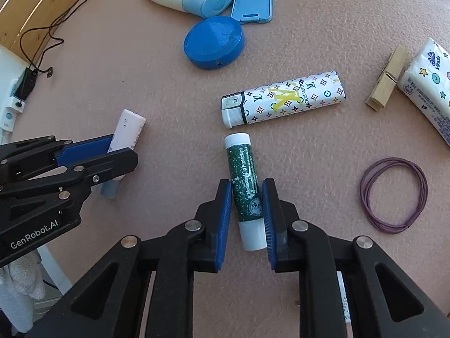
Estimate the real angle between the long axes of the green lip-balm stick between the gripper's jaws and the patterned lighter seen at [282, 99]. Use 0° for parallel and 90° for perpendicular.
88 degrees
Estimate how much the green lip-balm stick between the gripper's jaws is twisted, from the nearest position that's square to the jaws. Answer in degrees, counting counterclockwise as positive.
11
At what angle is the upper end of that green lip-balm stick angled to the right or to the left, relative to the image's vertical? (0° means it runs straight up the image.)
Left by 10 degrees
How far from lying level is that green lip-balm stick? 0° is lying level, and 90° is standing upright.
5 degrees
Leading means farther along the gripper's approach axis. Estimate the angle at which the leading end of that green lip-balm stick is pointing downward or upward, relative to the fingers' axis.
Up by 63 degrees
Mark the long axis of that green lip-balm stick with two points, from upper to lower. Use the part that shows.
[235, 133] and [256, 250]
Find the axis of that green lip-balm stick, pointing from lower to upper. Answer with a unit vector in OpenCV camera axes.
x=-0.16, y=-0.99, z=0.05
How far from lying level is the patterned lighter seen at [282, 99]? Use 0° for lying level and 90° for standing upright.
0 degrees
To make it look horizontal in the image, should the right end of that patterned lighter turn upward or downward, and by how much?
Turn it down by 14 degrees
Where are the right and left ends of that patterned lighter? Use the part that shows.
[343, 84] and [221, 115]
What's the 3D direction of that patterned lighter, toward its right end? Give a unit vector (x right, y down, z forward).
x=0.94, y=-0.20, z=-0.28
